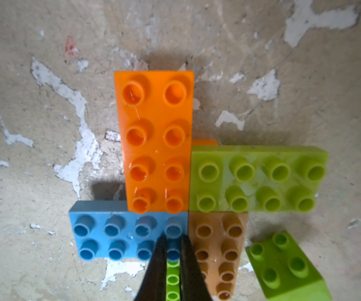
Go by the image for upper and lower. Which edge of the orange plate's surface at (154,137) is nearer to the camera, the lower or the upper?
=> upper
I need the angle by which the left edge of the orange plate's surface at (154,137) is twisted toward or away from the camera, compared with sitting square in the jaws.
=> 1 degree toward
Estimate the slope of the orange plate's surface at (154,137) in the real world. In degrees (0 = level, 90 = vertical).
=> 1 degree
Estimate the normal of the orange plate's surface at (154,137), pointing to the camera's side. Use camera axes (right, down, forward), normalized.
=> x=0.05, y=0.35, z=-0.94
